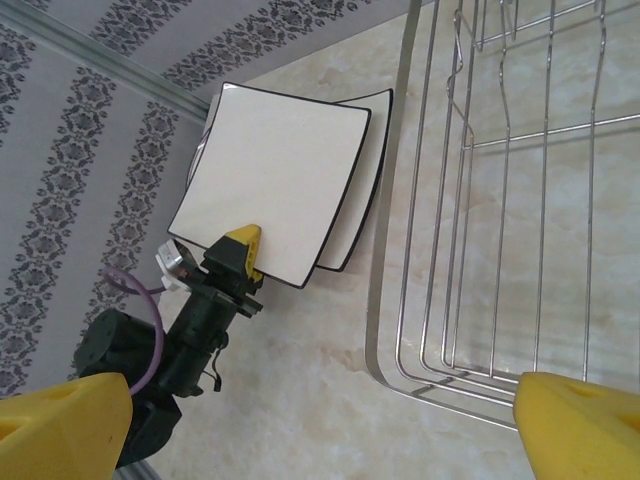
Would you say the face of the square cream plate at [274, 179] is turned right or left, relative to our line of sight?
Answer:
Left
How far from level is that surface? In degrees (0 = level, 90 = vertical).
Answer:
21°
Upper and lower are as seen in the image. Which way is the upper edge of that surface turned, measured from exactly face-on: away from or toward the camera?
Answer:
Away from the camera
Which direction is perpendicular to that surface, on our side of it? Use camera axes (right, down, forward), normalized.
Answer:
x=-0.40, y=-0.17, z=-0.90
